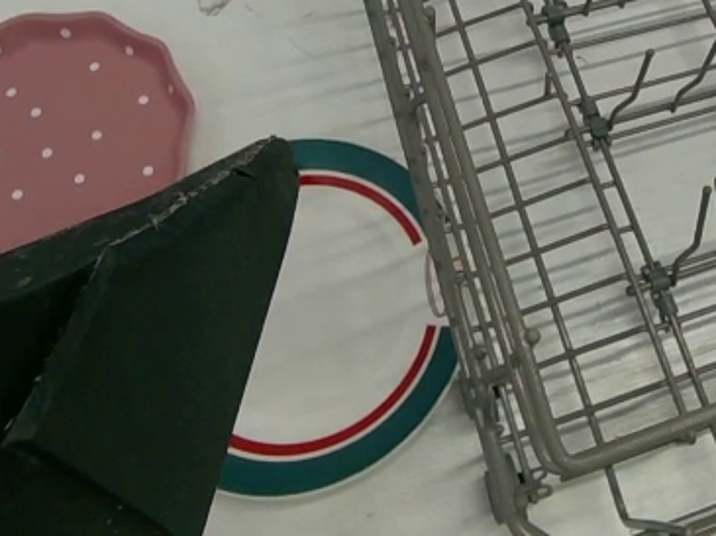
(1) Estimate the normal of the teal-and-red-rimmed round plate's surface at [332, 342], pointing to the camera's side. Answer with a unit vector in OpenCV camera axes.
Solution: [-0.13, -0.28, -0.95]
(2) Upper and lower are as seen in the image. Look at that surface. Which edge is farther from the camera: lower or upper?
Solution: the upper edge
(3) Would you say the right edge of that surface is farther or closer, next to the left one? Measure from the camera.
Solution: closer
